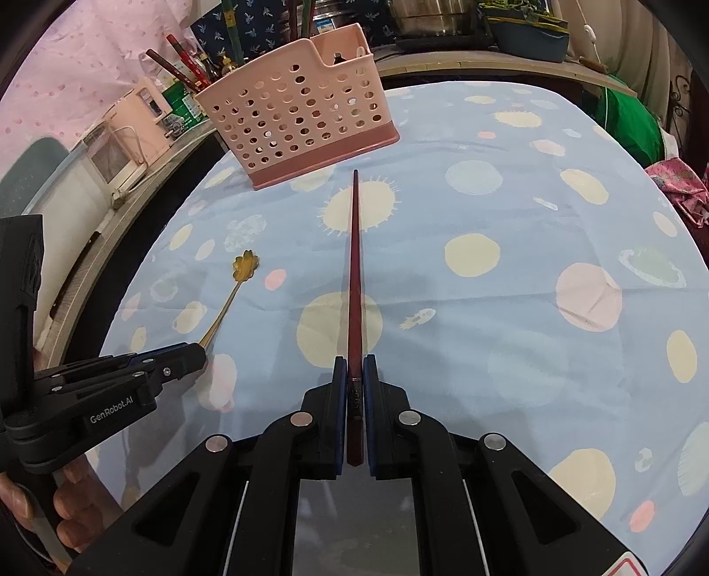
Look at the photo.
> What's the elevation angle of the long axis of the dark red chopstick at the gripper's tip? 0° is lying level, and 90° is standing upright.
6°
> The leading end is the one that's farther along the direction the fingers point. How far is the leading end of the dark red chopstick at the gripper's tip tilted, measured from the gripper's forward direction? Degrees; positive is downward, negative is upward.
-35
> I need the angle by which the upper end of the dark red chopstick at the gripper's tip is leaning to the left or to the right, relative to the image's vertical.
0°
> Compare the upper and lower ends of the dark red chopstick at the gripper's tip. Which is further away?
upper
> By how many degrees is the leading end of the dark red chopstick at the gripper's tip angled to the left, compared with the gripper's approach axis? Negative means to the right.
0
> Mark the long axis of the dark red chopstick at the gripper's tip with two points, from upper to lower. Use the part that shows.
x=355, y=170 and x=355, y=465
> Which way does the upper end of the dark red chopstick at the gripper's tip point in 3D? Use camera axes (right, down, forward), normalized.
x=0.00, y=-0.74, z=0.67
